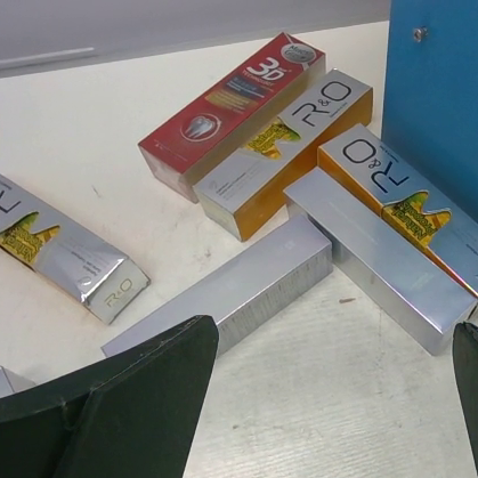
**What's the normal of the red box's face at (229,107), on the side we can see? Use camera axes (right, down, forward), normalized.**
x=-0.20, y=-0.55, z=-0.81

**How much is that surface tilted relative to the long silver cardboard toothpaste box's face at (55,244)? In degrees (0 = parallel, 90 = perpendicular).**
1°

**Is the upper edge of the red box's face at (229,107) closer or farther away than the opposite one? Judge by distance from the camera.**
farther away

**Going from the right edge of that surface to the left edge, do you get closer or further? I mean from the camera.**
further

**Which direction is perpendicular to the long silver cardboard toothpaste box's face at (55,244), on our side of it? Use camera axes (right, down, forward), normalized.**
x=-0.22, y=-0.55, z=-0.80

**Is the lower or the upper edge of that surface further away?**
the upper edge

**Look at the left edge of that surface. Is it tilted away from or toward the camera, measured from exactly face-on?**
away from the camera

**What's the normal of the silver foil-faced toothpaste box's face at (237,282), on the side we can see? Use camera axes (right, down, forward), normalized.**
x=-0.22, y=-0.57, z=-0.79

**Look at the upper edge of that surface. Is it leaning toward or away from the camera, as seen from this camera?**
away from the camera

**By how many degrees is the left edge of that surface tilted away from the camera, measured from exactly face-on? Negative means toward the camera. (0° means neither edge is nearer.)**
15

